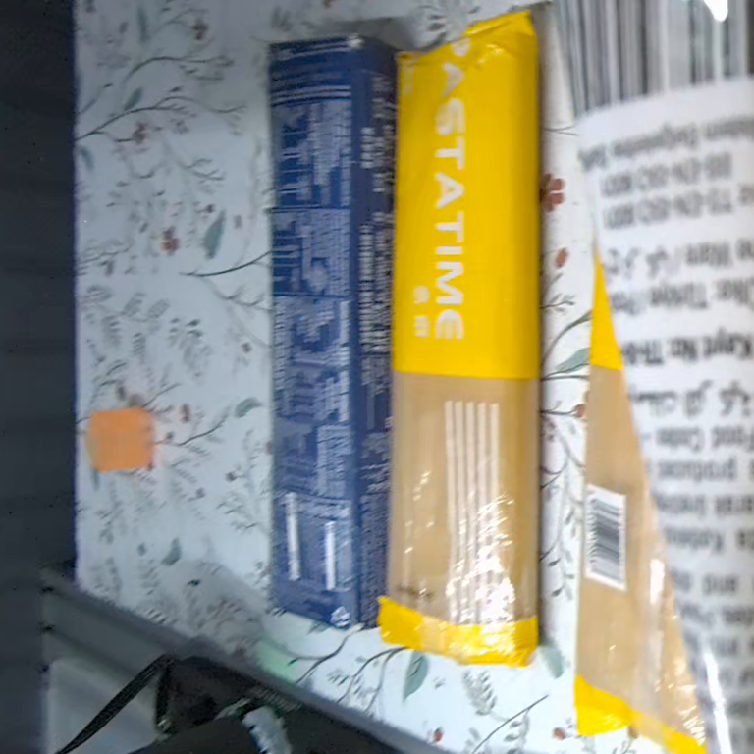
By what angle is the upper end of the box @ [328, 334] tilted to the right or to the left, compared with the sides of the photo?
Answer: 0 deg
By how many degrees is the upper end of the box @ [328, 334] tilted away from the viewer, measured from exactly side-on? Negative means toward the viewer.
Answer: -2
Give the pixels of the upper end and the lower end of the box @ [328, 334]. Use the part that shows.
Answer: [330, 28] and [327, 631]
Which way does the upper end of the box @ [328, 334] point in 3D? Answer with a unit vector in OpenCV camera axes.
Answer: (0.01, -1.00, -0.08)
